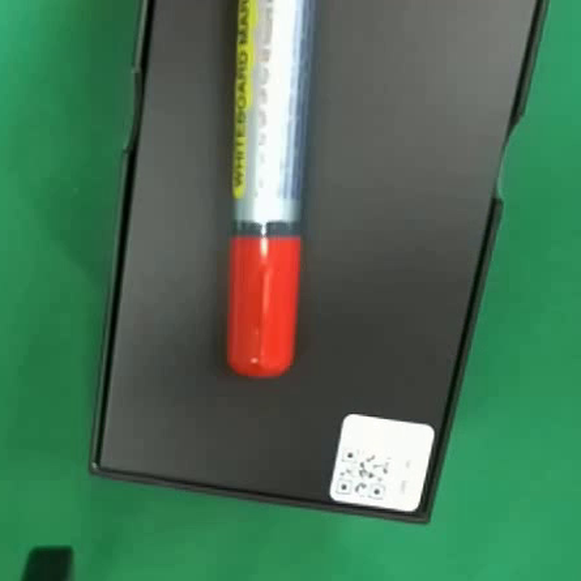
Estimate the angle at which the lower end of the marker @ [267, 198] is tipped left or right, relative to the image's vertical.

3° left.

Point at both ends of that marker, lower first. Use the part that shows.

[258, 377] and [278, 0]

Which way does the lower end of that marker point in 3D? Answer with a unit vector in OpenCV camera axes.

(-0.05, 1.00, 0.06)

